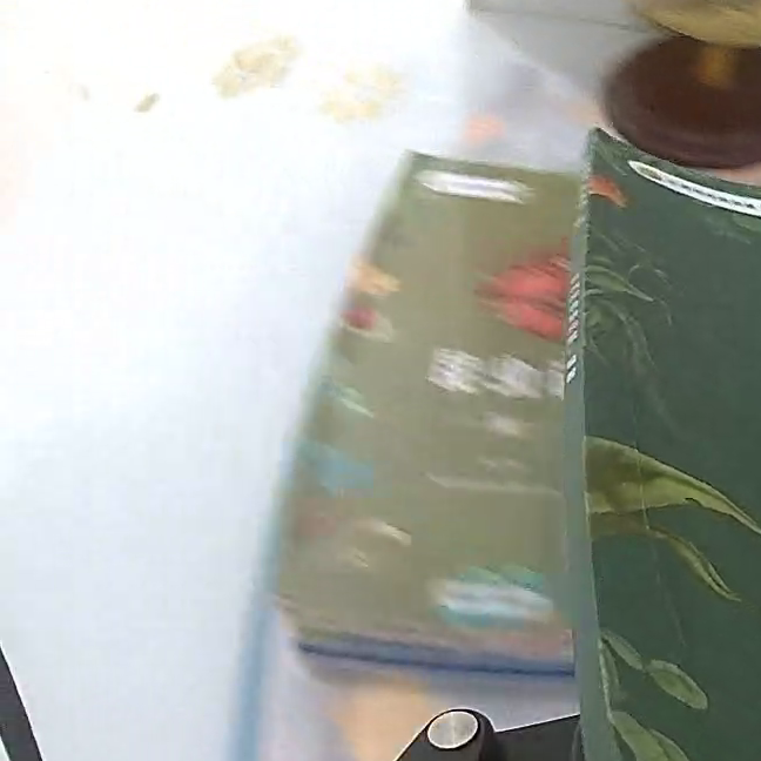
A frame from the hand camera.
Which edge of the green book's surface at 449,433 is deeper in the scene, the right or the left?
Left
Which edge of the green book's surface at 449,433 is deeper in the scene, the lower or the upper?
Upper
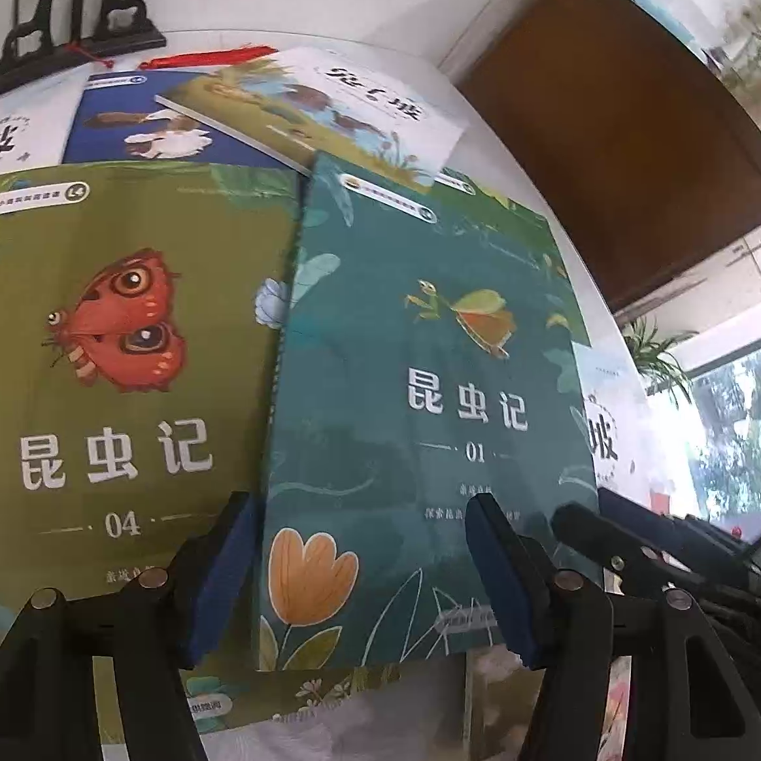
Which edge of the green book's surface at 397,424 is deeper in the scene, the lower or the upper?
Upper
